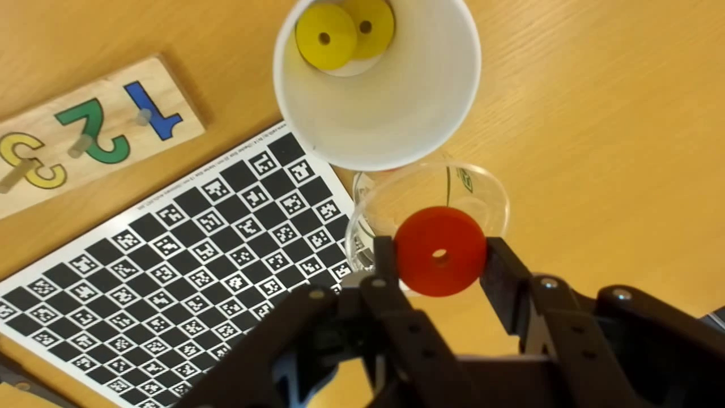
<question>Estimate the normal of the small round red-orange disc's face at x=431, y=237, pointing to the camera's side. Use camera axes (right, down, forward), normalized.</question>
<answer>x=0.02, y=0.23, z=-0.97</answer>
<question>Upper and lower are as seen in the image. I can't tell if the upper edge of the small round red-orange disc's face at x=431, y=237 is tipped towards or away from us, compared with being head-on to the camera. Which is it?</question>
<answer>towards us</answer>
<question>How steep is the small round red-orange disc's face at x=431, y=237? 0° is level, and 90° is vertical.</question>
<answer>23°</answer>
